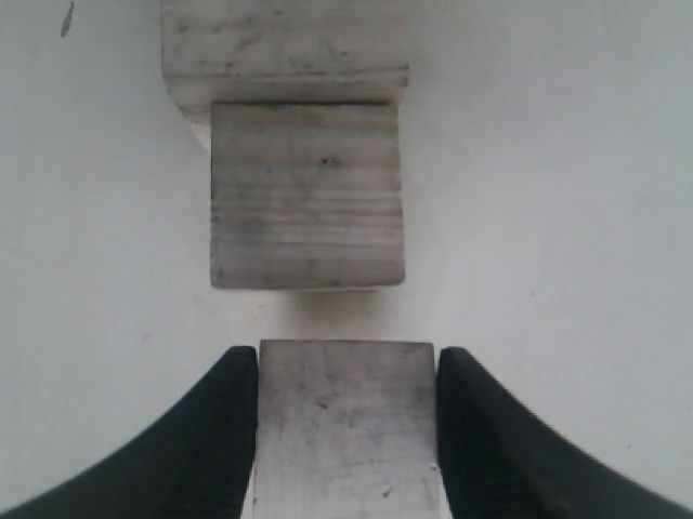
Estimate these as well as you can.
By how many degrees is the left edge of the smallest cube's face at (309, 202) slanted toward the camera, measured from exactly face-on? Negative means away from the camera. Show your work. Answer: Normal (right, down, forward): (0.08, -0.06, -0.99)
Result: 1
